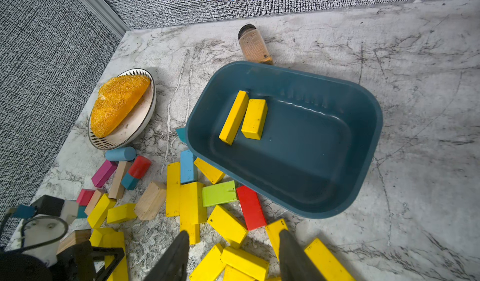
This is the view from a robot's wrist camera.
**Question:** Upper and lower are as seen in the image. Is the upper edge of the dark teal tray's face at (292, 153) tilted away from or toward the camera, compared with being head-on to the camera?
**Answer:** Away from the camera

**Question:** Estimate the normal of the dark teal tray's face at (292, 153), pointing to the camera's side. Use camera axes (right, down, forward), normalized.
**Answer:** (-0.29, -0.36, -0.89)

